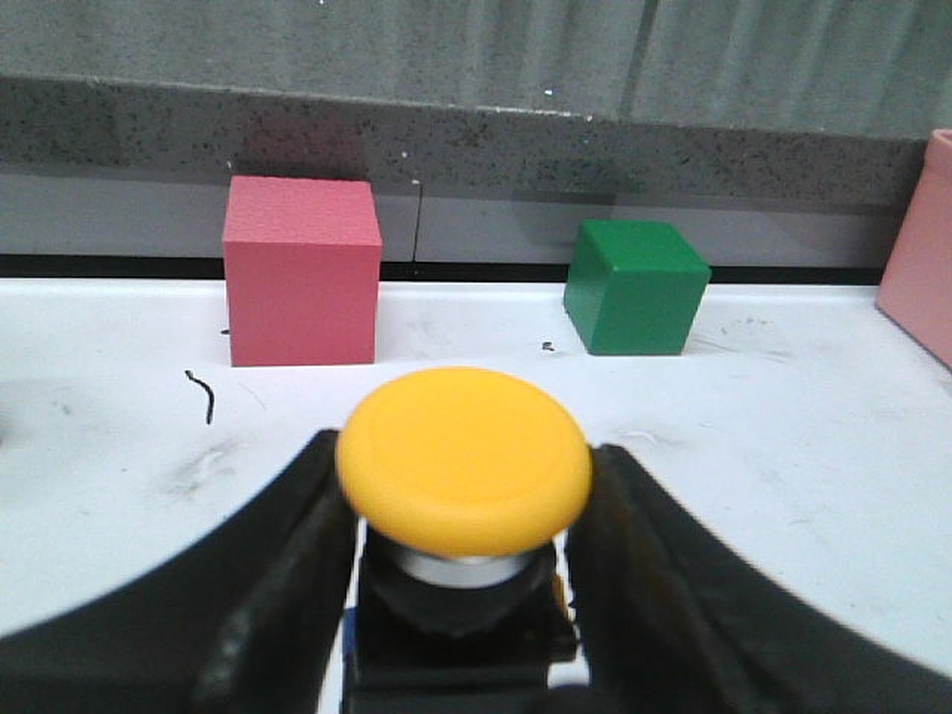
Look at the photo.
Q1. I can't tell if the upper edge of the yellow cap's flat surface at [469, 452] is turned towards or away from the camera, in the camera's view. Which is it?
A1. Away.

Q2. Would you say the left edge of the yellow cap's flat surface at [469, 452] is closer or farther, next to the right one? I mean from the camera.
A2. Closer.

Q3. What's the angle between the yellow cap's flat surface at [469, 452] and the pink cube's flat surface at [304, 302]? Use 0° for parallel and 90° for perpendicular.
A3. 86 degrees.

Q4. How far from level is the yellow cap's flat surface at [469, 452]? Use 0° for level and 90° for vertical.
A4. 4 degrees.

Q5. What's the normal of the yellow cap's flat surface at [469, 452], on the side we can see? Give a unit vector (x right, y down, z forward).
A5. x=0.10, y=-0.84, z=-0.54

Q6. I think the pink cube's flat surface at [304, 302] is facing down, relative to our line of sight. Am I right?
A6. Yes.

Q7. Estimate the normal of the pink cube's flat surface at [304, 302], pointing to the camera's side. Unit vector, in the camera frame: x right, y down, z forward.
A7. x=0.19, y=0.61, z=-0.77

